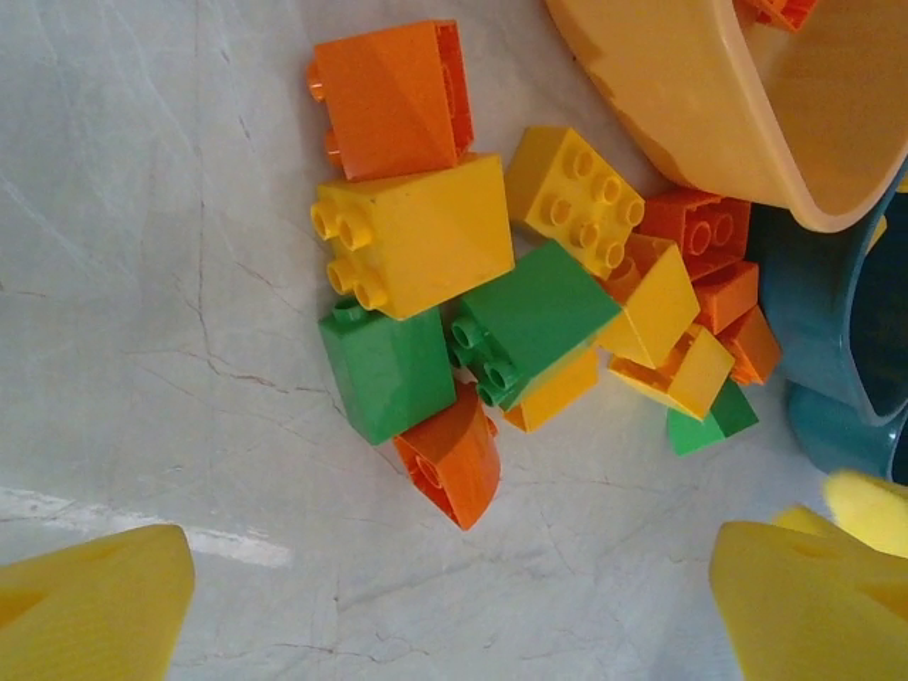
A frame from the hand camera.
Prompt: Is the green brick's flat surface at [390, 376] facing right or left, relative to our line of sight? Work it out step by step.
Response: Normal (right, down, forward): x=0.55, y=0.30, z=-0.78
Result: right

